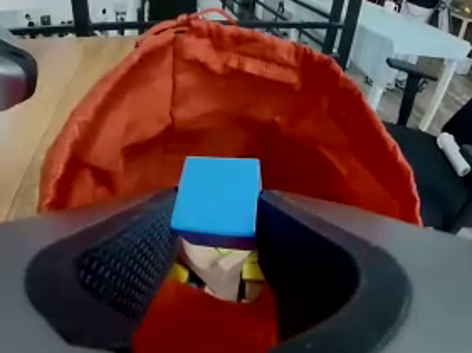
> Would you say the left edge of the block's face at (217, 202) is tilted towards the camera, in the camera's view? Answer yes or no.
No
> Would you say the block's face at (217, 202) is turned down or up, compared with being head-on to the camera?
Up
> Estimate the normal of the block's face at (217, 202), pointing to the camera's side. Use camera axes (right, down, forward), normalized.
(-0.10, -0.38, -0.92)
